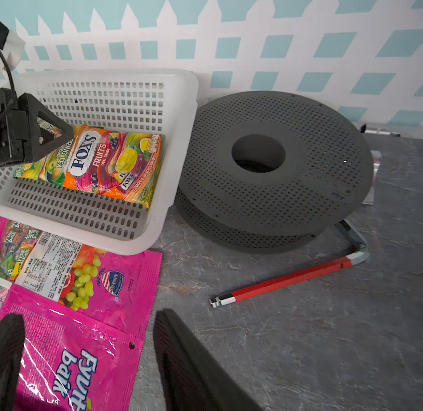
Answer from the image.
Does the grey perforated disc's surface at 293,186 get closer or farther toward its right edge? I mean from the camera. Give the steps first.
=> Normal (right, down, forward): [0.15, -0.46, -0.87]
Result: farther
